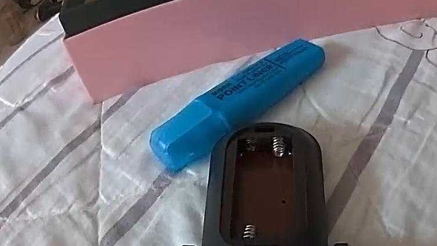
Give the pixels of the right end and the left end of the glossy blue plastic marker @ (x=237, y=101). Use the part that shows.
(x=318, y=43) and (x=158, y=161)
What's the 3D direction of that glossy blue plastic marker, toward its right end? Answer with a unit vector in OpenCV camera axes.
(0.71, -0.55, 0.44)
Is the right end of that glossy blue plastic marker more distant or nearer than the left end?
More distant.
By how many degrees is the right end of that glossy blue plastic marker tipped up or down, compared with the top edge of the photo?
Up by 37°.
